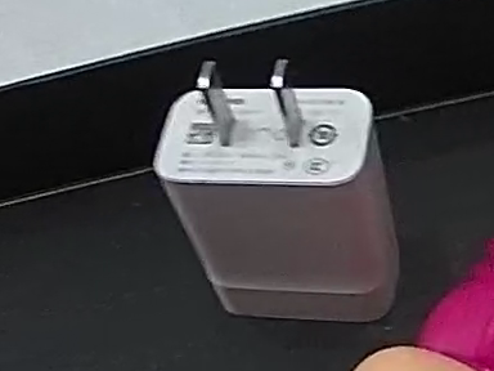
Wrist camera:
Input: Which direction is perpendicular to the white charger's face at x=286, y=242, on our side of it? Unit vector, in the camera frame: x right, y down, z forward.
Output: [-0.17, 0.77, -0.62]
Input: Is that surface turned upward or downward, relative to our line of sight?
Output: Down
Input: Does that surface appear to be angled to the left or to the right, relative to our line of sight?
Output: Left
